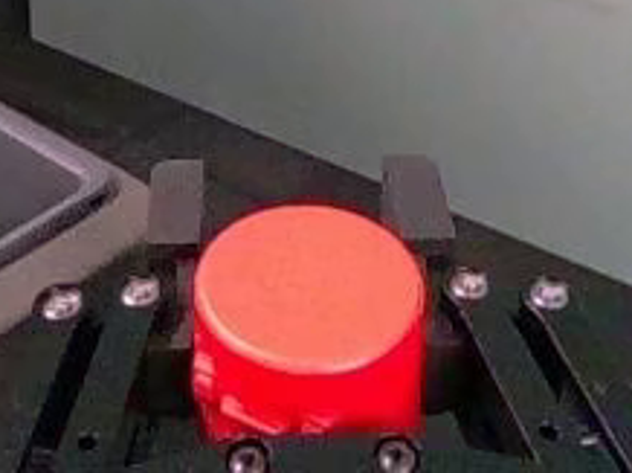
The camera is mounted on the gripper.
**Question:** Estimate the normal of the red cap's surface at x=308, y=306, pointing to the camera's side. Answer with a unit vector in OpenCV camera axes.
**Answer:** [-0.01, -0.79, -0.61]

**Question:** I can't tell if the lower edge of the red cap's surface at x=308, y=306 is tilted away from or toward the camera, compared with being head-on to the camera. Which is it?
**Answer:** toward

